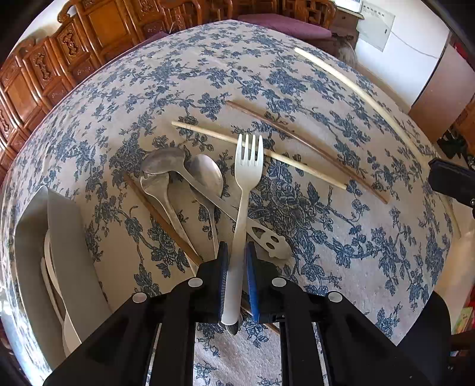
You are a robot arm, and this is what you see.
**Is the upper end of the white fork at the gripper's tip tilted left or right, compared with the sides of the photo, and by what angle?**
right by 7°

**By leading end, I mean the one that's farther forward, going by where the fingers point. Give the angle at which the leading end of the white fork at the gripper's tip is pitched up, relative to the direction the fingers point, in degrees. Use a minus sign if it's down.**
44

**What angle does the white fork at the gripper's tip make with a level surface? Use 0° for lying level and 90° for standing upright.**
11°

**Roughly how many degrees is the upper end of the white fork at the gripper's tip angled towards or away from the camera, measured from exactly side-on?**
away by 30°

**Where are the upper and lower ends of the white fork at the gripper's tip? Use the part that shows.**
251,134 and 229,325

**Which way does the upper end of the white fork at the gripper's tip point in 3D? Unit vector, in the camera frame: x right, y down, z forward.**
(0.12, -0.82, 0.55)

